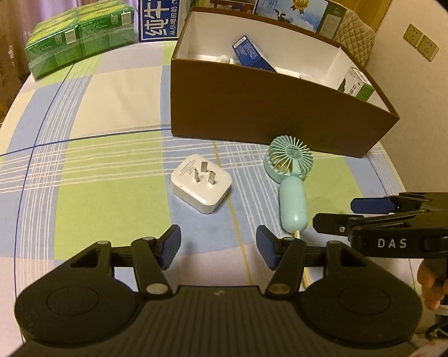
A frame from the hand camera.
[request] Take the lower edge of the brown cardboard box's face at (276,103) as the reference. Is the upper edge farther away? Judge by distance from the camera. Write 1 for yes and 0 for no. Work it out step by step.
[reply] Normal (right, down, forward): [0.03, 0.87, -0.48]
Result: 0
